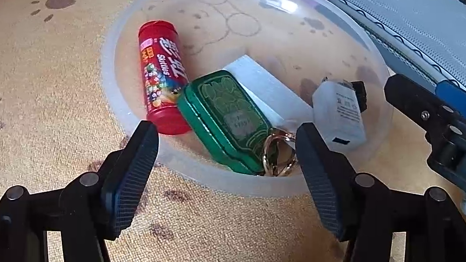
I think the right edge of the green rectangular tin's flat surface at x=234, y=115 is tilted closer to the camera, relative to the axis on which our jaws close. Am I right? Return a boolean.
False
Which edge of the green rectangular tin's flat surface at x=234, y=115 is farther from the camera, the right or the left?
The right edge
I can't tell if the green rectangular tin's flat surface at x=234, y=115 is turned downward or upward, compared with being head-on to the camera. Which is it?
Upward
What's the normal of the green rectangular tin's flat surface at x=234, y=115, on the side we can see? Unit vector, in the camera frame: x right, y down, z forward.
[0.61, -0.46, -0.64]
